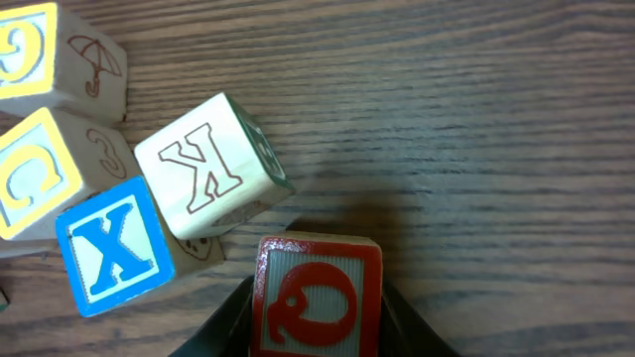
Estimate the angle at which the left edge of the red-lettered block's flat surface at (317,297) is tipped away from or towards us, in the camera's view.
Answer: 3 degrees away from us
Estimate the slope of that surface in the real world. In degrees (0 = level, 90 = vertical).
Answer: 5 degrees
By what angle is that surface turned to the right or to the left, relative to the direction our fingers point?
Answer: 4 degrees to the left
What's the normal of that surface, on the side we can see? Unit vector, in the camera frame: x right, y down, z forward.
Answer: [-0.05, -0.14, -0.99]
